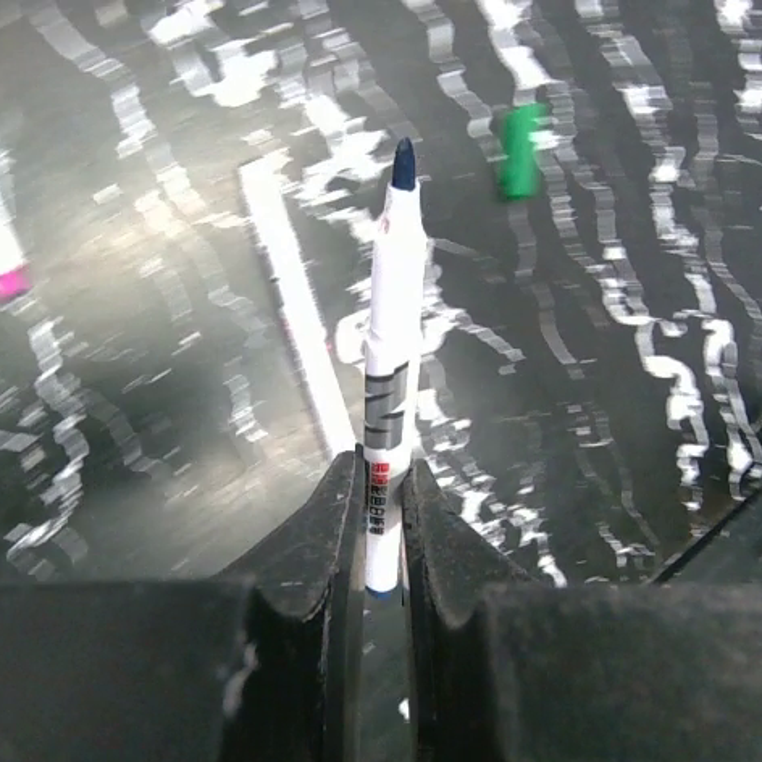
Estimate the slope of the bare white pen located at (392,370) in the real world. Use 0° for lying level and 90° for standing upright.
30 deg
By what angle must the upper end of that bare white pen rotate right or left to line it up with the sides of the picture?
turn it 3 deg left
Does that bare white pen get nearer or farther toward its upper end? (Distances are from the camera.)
nearer
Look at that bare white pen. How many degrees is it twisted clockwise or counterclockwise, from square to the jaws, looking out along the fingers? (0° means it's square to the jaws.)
2 deg clockwise
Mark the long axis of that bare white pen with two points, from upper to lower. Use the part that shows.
(403,139) and (381,596)
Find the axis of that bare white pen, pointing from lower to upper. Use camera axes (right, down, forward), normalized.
[0.03, -0.80, -0.59]
